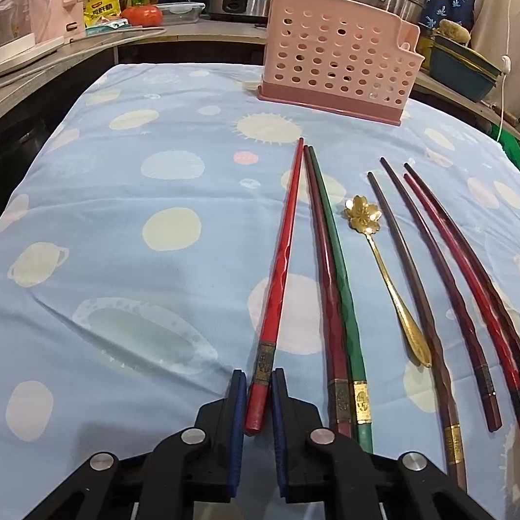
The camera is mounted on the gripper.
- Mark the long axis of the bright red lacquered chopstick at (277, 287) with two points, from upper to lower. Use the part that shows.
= (301, 138) and (250, 435)
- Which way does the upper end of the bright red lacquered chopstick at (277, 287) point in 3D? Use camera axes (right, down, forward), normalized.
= [0.17, -0.74, 0.65]
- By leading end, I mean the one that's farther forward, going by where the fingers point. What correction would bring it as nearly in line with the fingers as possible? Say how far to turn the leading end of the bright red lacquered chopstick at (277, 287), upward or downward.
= turn it down by 41°
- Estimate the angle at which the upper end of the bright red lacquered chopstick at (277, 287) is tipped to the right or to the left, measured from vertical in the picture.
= right by 10°
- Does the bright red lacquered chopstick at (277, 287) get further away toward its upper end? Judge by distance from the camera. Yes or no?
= yes
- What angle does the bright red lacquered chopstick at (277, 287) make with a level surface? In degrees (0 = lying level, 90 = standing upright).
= 1°
